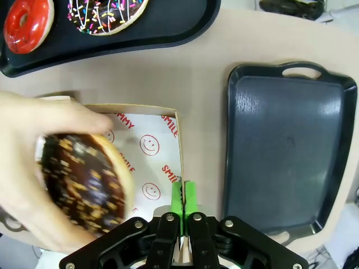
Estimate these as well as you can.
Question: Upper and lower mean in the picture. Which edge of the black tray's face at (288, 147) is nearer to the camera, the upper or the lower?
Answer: upper

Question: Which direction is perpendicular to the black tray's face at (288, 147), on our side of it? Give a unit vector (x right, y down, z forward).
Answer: [-0.03, 0.29, -0.96]

